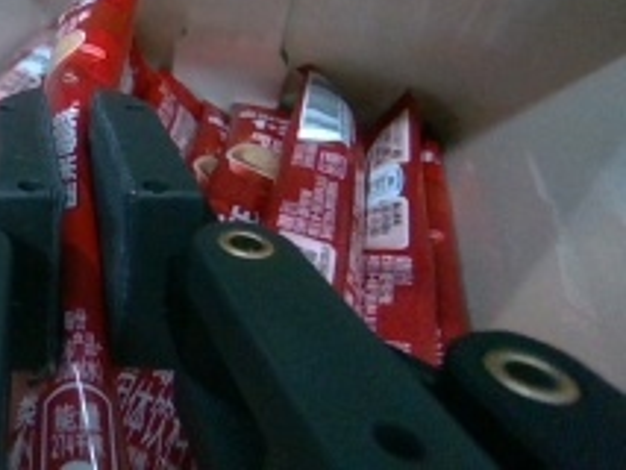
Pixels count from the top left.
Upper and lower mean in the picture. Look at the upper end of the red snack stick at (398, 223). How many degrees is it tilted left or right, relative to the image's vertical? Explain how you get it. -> Ends: upper (394, 95); lower (401, 358)
Result: Left by 2 degrees
